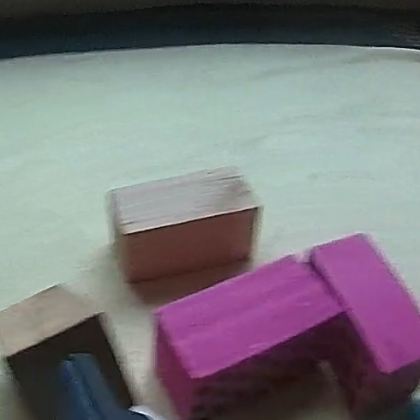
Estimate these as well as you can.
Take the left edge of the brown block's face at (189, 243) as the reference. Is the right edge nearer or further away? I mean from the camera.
Further away

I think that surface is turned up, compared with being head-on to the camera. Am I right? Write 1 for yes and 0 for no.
0

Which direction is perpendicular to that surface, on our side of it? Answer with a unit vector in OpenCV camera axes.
(0.37, 0.47, -0.80)

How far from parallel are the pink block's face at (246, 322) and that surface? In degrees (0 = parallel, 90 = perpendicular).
76 degrees

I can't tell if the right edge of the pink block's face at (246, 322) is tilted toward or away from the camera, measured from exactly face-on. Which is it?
Away

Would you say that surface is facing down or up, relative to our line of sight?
Up

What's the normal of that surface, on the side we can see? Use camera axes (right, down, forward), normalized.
(0.09, -0.72, -0.69)

